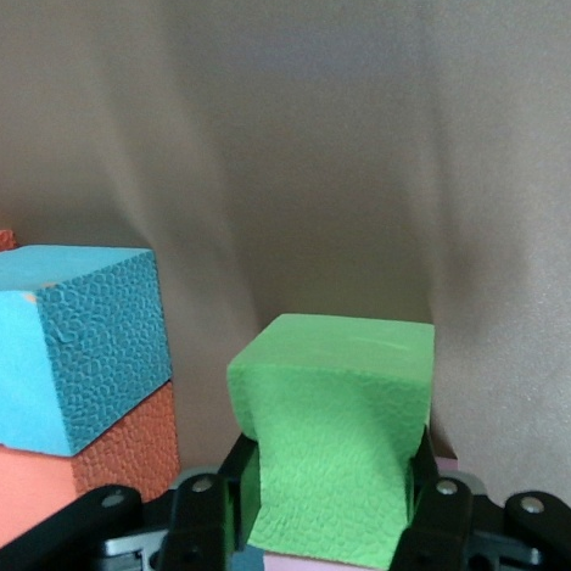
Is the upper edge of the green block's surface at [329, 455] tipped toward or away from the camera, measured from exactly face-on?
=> toward
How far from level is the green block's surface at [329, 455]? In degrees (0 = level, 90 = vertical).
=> 5°
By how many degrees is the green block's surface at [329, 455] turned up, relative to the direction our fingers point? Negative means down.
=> -9
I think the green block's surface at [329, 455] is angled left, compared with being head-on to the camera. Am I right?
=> yes
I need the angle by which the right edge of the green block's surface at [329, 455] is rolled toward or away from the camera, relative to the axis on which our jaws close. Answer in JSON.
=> {"direction": "toward", "degrees": 6}
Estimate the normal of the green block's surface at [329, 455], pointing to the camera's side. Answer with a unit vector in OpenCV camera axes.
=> [-0.27, 0.25, -0.93]
